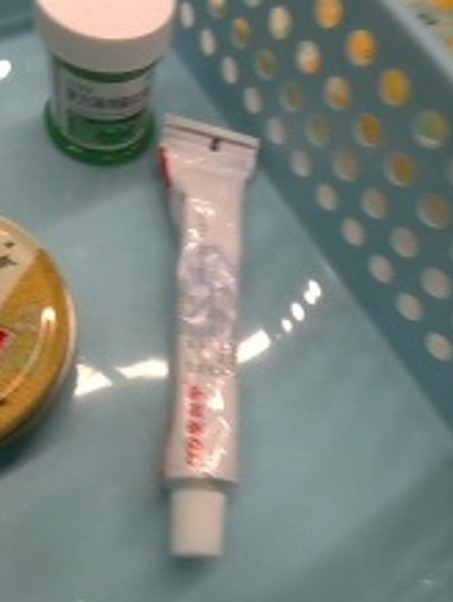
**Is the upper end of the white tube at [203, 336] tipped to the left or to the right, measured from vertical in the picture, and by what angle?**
To the right by 1°.

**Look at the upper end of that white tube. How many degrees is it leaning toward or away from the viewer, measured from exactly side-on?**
Away from the viewer by 30°.

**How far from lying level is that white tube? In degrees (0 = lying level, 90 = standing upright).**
4°.

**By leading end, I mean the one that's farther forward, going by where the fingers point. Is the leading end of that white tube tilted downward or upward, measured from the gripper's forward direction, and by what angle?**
Upward by 45°.

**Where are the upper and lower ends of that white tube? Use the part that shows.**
[209, 118] and [198, 556]

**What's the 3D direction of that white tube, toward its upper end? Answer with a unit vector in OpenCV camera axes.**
x=0.01, y=-0.87, z=0.50

